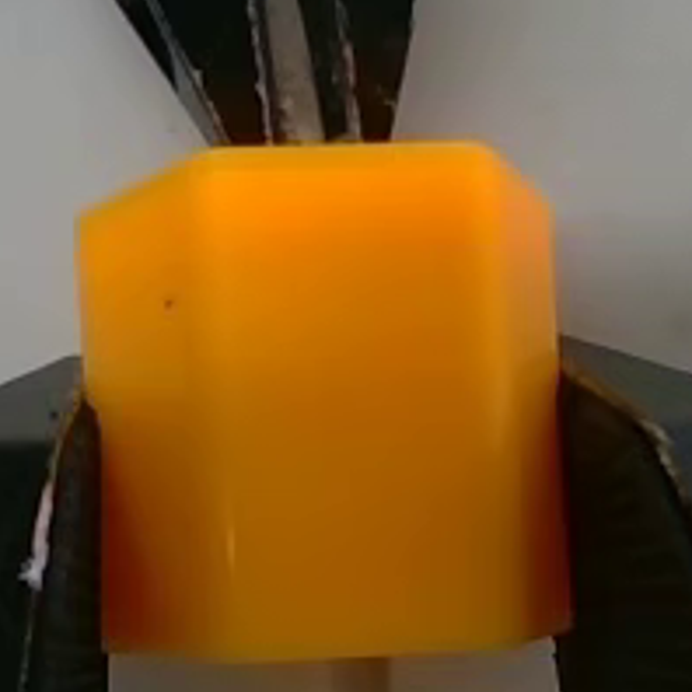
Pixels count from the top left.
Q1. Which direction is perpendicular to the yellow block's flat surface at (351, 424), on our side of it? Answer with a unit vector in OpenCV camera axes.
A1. (0.15, -0.09, -0.98)

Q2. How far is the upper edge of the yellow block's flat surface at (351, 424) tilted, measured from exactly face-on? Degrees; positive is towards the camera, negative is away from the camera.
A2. -2

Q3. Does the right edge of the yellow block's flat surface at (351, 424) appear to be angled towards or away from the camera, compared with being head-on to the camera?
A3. Away from the camera

